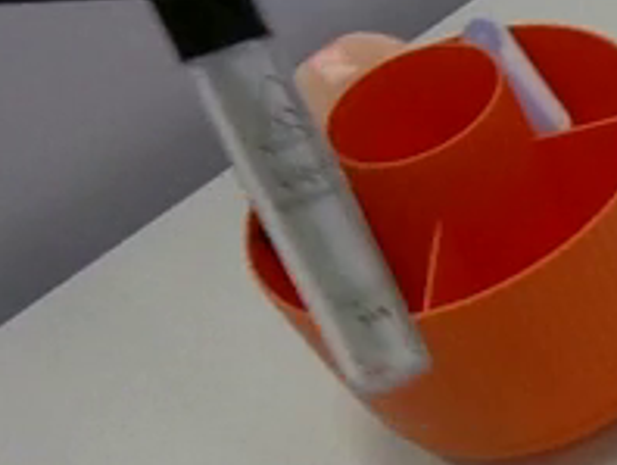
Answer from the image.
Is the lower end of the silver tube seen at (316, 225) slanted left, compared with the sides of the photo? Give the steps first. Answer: Ends: lower (400, 386); upper (224, 47)
Result: no
